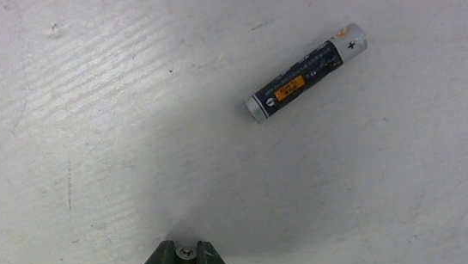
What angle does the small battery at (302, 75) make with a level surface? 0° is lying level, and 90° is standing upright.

0 deg

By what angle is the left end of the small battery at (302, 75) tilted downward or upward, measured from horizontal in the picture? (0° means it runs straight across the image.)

down by 35 deg

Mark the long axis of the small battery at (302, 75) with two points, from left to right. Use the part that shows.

(250, 112) and (363, 32)

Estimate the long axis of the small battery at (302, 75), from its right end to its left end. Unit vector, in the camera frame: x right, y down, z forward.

(-0.82, 0.57, 0.05)

